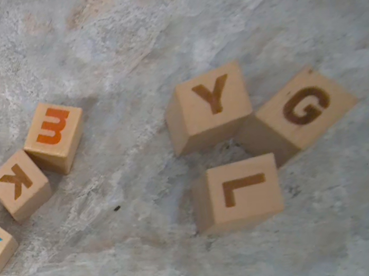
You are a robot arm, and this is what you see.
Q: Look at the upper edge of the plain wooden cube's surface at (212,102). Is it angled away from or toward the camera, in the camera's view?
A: away
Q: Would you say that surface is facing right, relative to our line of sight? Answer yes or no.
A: yes
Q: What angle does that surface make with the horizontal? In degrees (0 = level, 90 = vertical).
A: 1°
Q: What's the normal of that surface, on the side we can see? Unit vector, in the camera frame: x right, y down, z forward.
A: x=0.16, y=-0.38, z=-0.91
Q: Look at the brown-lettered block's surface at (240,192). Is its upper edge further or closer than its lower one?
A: further
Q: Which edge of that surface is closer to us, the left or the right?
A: left
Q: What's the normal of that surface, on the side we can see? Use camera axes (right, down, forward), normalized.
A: x=0.15, y=-0.39, z=-0.91
